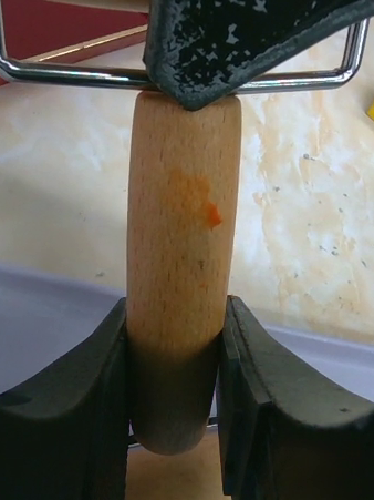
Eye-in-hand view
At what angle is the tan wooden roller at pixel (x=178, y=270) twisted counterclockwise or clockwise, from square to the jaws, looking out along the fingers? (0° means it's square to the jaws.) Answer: clockwise by 4 degrees
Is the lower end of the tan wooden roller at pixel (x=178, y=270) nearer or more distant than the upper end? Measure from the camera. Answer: more distant
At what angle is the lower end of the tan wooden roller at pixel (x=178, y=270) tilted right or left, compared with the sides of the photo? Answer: left by 4 degrees
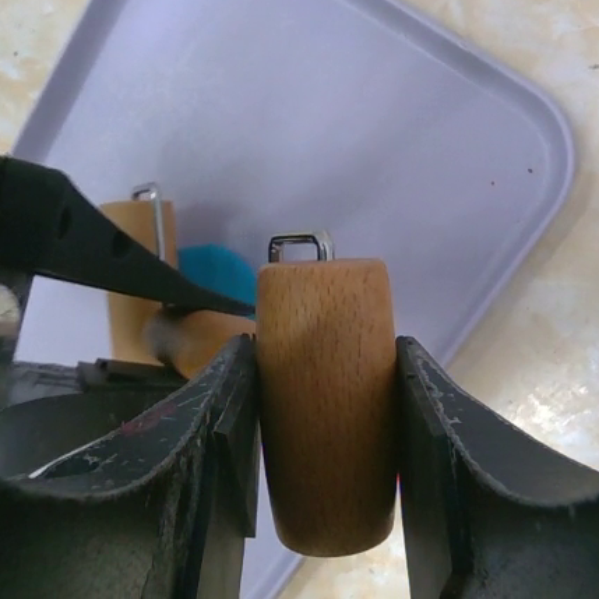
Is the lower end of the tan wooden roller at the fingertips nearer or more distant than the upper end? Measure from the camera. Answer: more distant
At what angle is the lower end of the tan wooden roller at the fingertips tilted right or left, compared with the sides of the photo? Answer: right by 3 degrees
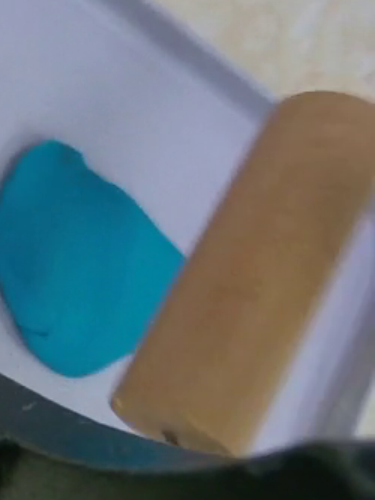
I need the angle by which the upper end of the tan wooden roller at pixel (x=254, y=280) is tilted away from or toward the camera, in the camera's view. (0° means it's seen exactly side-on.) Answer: away from the camera by 21 degrees
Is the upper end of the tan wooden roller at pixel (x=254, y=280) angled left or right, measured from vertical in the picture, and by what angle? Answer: right by 24 degrees
